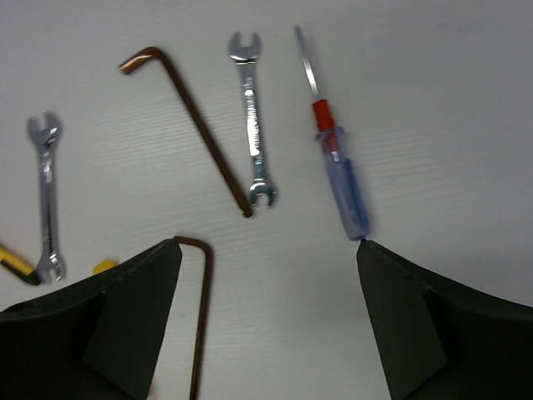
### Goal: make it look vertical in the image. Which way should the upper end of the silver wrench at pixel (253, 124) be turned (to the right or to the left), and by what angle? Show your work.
Ends: upper (241, 31); lower (264, 208)
Result: turn it to the right by 7°

